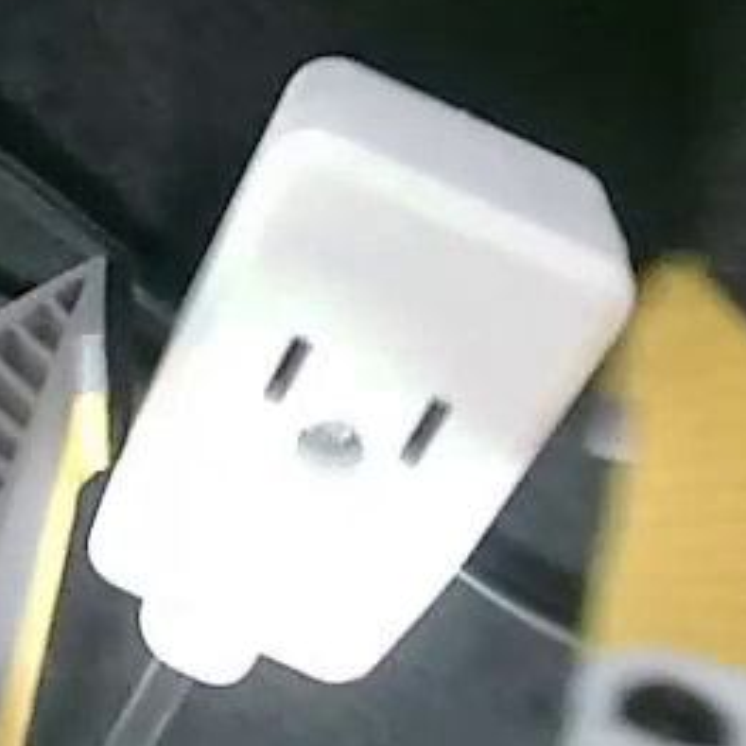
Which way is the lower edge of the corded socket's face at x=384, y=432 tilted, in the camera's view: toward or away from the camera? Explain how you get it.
Normal (right, down, forward): x=-0.06, y=0.60, z=-0.80
Result: Away.
